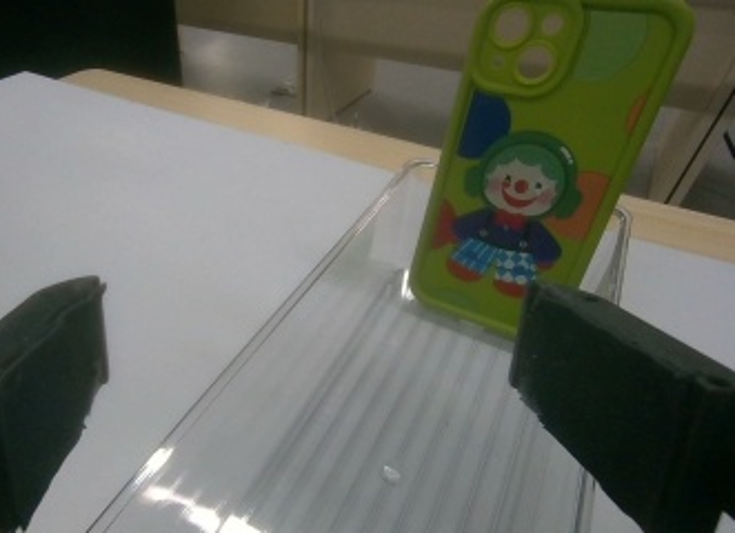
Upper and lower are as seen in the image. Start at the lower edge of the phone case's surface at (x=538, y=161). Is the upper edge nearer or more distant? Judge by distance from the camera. nearer
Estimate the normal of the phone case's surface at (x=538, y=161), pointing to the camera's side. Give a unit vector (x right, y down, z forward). [-0.33, 0.34, -0.88]
